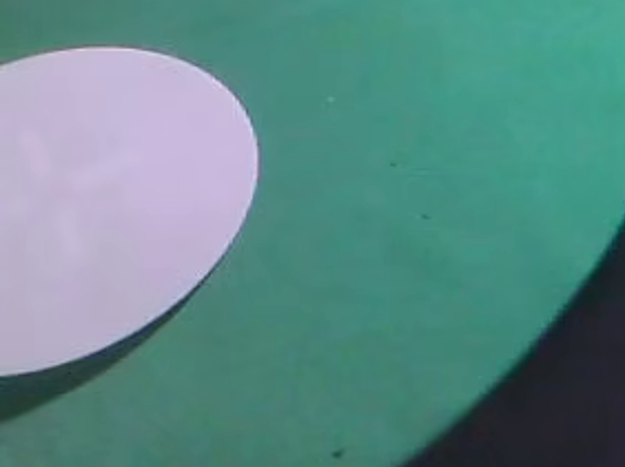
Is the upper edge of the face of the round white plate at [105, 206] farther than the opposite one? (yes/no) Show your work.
Normal (right, down, forward): x=-0.21, y=-0.52, z=-0.83
Result: Yes.
